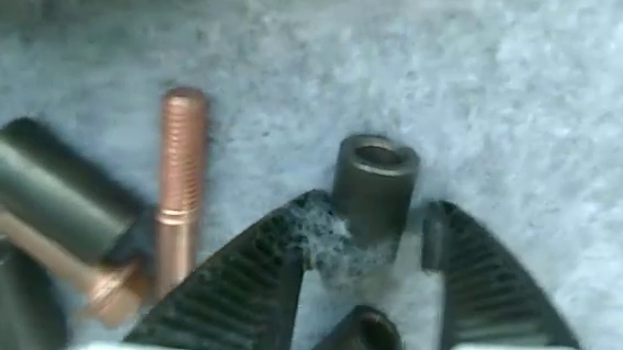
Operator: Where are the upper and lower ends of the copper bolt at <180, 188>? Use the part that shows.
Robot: <187, 87> and <173, 297>
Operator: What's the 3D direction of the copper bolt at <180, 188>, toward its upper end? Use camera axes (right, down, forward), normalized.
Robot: [0.11, -0.92, -0.37]
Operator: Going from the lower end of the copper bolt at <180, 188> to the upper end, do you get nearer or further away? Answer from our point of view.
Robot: Nearer
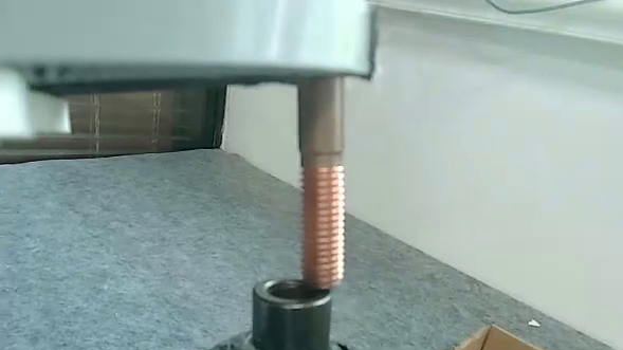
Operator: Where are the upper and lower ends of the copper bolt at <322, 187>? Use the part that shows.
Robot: <319, 78> and <325, 289>
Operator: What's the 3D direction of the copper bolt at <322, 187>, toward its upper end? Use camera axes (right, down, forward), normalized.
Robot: [-0.03, -1.00, 0.02]
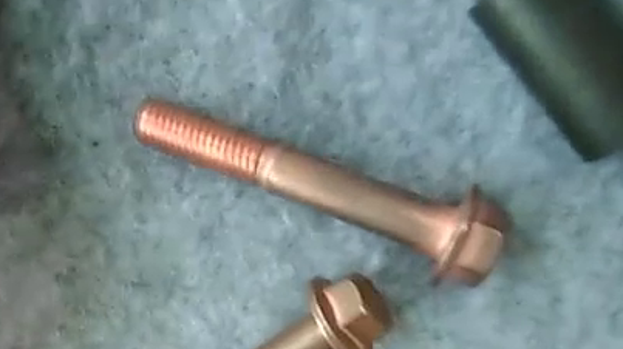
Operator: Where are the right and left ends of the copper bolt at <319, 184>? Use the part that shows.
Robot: <499, 253> and <137, 115>
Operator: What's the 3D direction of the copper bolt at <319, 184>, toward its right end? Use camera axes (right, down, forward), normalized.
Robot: [0.92, 0.34, -0.17]
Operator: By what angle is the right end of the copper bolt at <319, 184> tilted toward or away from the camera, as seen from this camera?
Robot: 10° toward
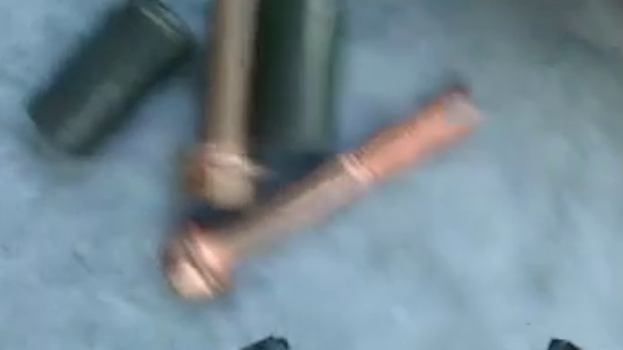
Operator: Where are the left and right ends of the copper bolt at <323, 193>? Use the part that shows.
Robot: <169, 283> and <475, 104>
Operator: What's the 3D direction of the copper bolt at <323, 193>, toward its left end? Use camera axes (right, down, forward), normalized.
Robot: [-0.86, 0.51, 0.11]
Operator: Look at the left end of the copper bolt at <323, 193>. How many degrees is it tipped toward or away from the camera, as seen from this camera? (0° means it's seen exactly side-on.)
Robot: 6° away
